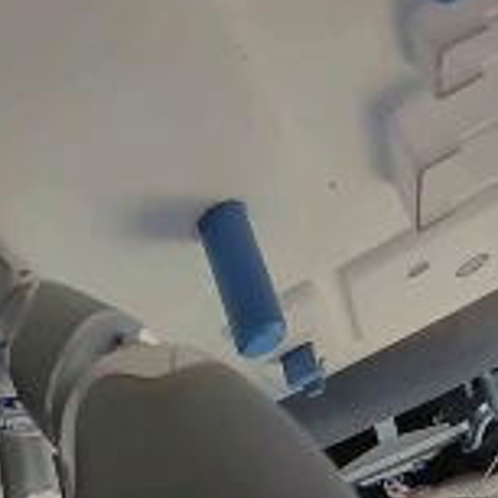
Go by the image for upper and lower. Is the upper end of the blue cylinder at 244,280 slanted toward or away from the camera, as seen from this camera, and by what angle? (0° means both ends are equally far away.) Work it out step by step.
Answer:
Ends: upper 217,206; lower 268,354
Axis, lower to upper (right, down, forward): x=-0.35, y=-0.76, z=0.54
Result: Away from the camera by 31 degrees
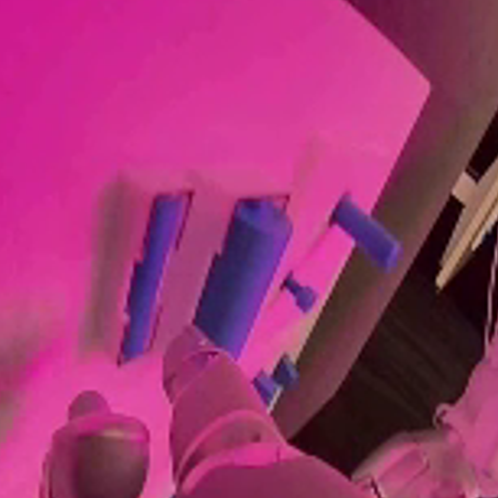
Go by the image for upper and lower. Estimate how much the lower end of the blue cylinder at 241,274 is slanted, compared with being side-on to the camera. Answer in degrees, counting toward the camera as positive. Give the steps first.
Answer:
Ends: lower 213,344; upper 270,203
Axis, upper to lower (right, down, forward): x=-0.41, y=0.83, z=0.39
Result: -26
